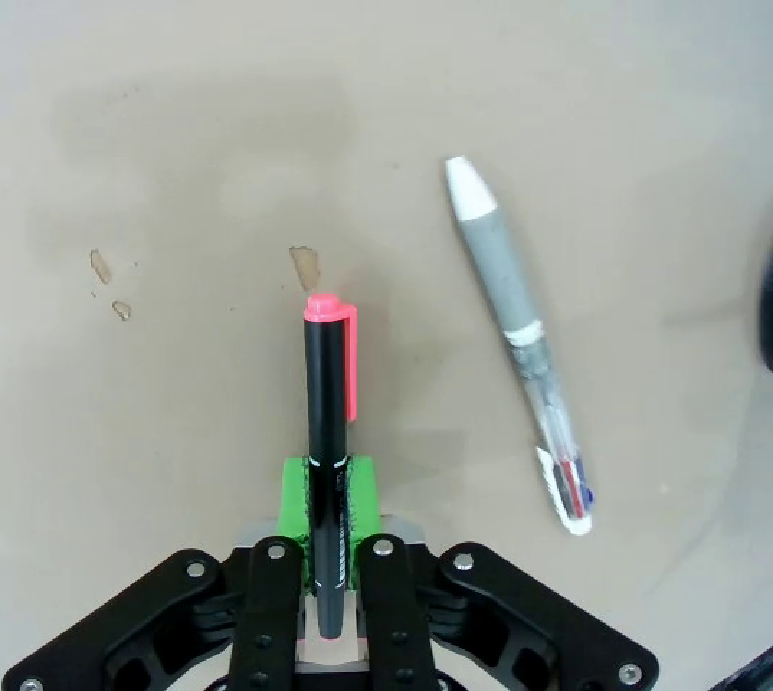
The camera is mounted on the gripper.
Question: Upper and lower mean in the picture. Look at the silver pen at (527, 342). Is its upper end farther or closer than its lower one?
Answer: Closer

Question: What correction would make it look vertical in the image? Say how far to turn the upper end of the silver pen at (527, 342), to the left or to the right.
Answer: Turn it 18 degrees right

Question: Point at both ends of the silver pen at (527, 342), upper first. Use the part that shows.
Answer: (454, 156) and (580, 534)

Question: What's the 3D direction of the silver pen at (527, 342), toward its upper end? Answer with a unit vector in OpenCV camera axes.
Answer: (-0.40, -0.83, -0.39)

